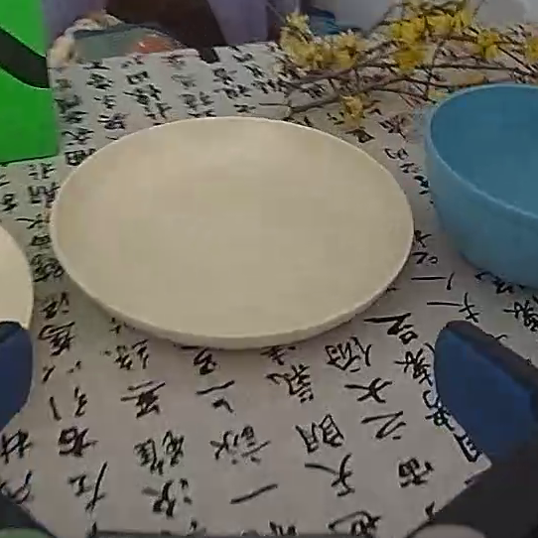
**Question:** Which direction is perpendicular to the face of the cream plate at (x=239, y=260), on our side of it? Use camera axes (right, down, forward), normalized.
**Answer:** [0.03, -0.76, -0.65]

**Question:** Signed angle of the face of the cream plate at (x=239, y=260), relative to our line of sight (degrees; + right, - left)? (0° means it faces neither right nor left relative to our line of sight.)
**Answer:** 1

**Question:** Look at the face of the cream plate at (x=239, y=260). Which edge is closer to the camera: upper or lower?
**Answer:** lower

